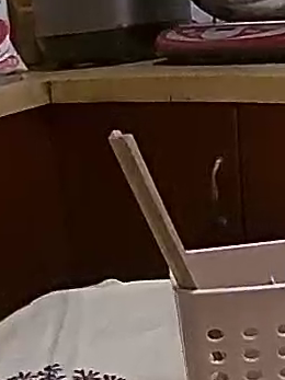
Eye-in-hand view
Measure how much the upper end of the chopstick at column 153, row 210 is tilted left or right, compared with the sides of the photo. 25° left.
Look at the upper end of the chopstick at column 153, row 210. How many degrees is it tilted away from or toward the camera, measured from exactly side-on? 35° toward.
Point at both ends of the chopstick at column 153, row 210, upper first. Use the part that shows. column 117, row 129 and column 191, row 291
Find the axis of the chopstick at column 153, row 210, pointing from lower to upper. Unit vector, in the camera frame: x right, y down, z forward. [-0.35, -0.76, -0.54]
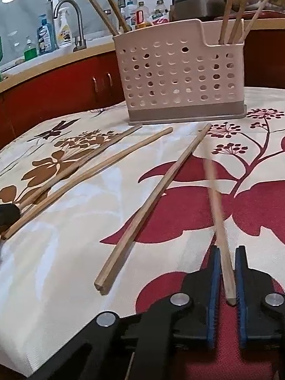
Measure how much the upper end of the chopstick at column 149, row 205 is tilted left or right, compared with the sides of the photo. 34° right.
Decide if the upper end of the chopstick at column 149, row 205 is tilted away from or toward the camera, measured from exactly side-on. Away.
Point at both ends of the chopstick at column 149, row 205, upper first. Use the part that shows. column 209, row 123 and column 96, row 290
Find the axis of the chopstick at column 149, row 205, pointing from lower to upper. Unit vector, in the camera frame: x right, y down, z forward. [0.46, -0.58, 0.67]
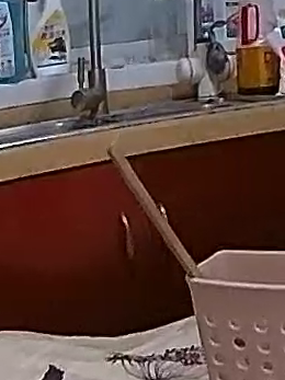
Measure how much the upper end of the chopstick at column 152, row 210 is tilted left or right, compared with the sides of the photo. 33° left.
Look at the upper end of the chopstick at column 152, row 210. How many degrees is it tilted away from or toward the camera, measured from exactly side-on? 12° toward.
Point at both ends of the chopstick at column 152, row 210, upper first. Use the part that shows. column 110, row 144 and column 196, row 275
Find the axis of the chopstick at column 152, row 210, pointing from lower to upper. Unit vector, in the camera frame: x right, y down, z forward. [-0.55, -0.82, -0.17]
